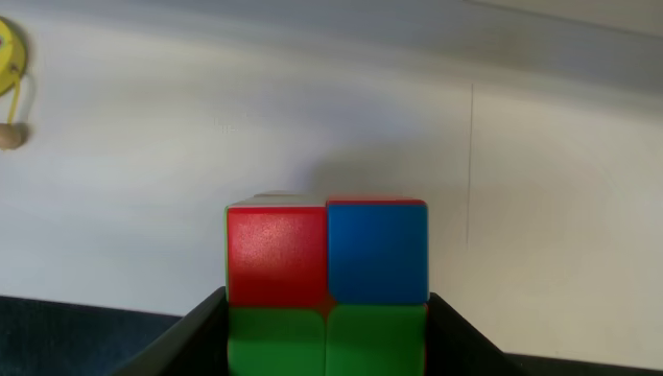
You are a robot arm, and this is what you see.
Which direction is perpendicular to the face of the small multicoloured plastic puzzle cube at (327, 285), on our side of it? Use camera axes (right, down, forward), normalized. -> [-0.02, -0.01, -1.00]
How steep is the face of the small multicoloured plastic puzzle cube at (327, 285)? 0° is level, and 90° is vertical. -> 13 deg
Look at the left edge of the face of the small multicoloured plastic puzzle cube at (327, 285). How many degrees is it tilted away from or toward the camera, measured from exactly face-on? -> away by 2 deg
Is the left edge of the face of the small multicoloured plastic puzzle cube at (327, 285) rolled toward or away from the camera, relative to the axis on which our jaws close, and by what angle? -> toward by 3 deg
